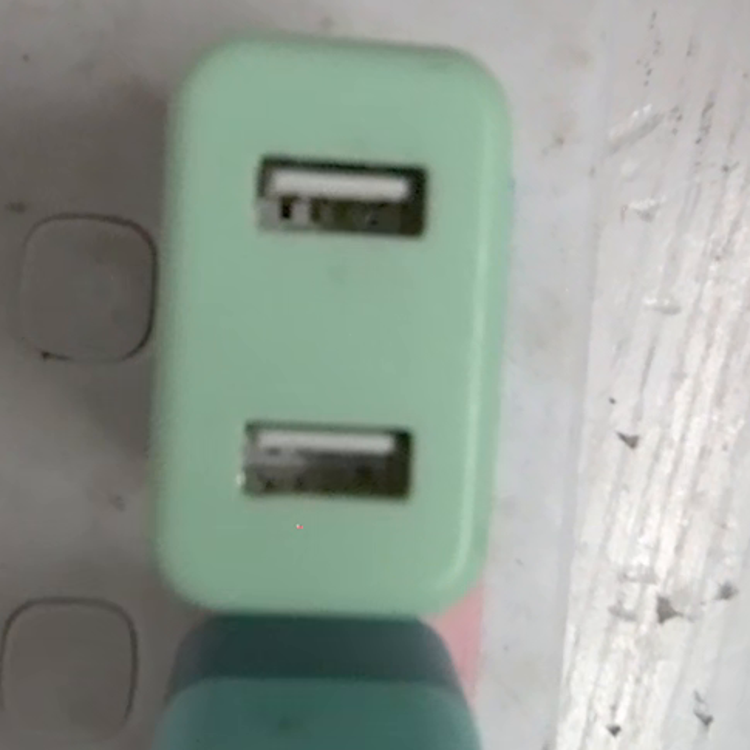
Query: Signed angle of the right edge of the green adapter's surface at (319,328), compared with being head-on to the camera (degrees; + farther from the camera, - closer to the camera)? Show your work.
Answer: Normal (right, down, forward): [0.15, 0.11, -0.98]
Result: 5
